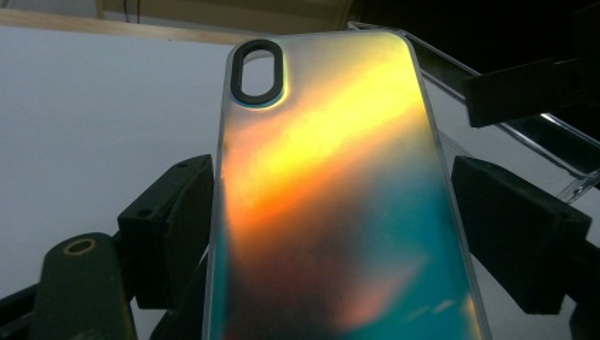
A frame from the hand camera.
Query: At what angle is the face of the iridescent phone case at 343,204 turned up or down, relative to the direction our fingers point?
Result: up by 38 degrees
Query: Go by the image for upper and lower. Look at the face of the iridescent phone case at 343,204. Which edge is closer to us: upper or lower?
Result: lower
